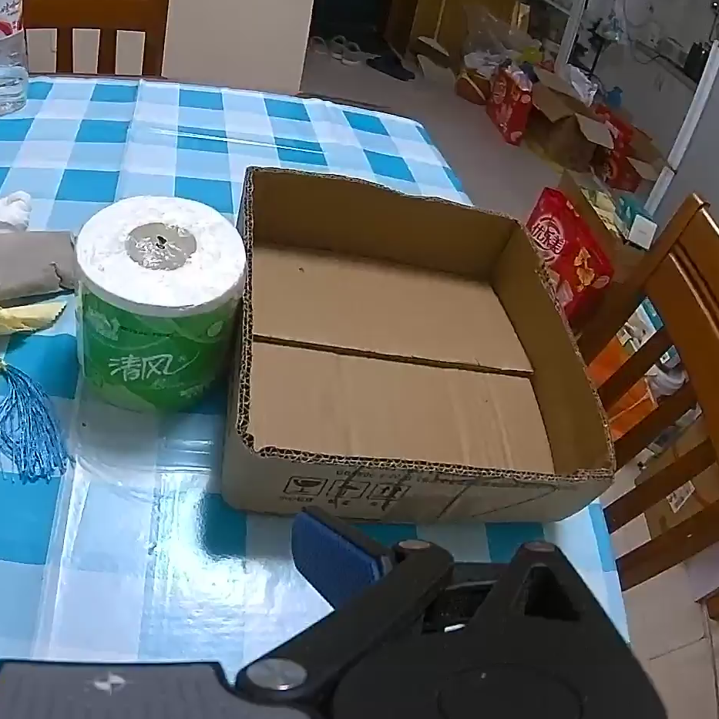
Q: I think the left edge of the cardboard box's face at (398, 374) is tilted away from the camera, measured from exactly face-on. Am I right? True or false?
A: false
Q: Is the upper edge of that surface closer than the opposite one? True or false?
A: false
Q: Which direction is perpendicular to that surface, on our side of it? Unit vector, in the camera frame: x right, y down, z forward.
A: (0.32, -0.63, -0.71)
